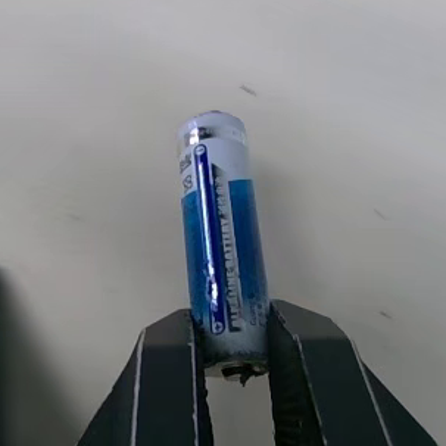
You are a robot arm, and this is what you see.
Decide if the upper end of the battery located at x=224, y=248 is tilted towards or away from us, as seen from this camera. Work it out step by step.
Ends: upper x=208, y=112; lower x=239, y=380
Axis, lower to upper (right, down, forward): (-0.10, -0.83, 0.54)
Result: away from us
